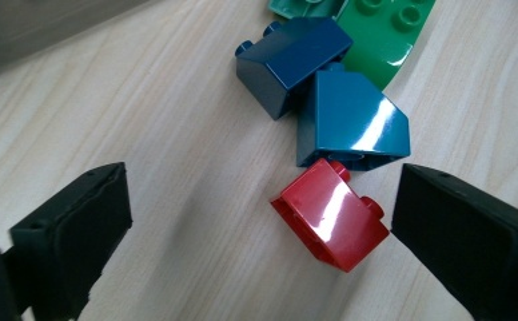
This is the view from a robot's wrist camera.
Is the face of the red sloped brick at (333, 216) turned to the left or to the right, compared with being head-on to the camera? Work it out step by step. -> Normal (right, down, forward): (0.09, -0.18, -0.98)
Result: To the right
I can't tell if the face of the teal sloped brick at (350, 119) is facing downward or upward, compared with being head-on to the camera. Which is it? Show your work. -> Normal (right, down, forward): (0.08, -0.20, -0.98)
Result: Upward
